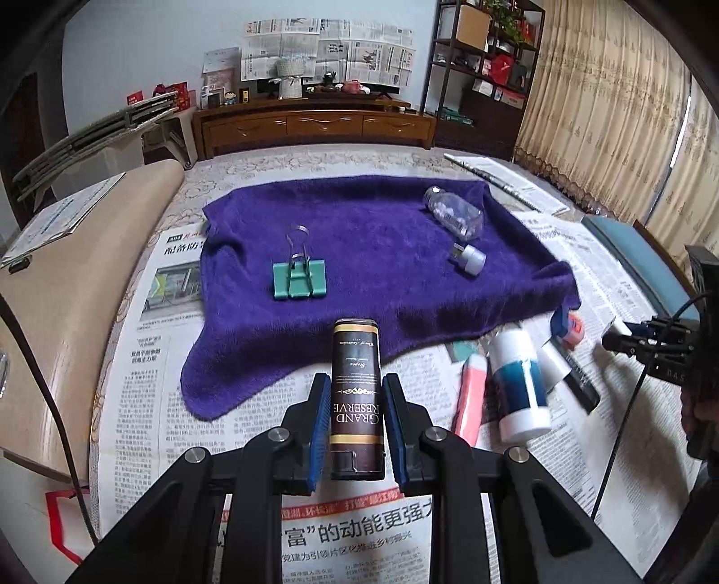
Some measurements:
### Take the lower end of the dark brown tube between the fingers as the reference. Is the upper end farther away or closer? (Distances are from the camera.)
Farther away.

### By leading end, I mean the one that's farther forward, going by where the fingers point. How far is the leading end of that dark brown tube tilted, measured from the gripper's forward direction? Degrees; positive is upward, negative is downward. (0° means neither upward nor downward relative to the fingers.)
43

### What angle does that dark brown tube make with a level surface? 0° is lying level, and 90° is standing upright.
8°.

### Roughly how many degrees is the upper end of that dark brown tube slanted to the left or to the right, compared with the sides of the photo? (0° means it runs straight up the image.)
0°.

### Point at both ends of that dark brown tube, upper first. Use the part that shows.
column 356, row 319 and column 356, row 480

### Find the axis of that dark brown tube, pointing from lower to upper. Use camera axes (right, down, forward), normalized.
x=-0.01, y=-0.81, z=0.59

